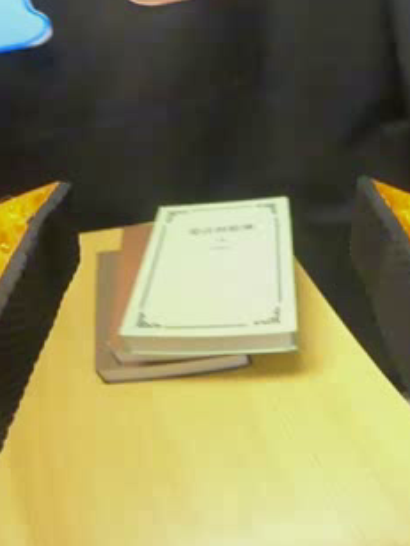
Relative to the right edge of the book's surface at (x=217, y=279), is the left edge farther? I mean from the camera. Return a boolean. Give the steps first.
Normal (right, down, forward): (-0.25, -0.68, -0.69)
Result: True
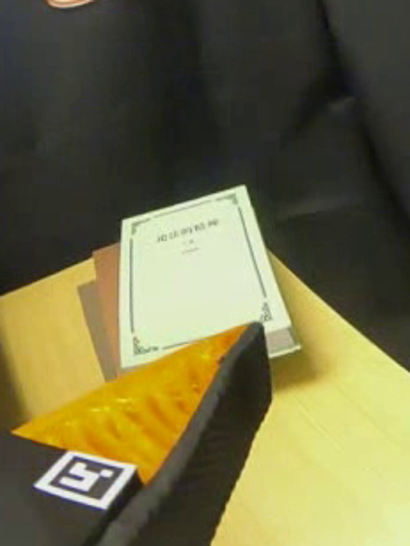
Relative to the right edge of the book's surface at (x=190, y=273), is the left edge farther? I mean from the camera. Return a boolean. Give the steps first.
Normal (right, down, forward): (-0.41, -0.64, -0.65)
Result: True
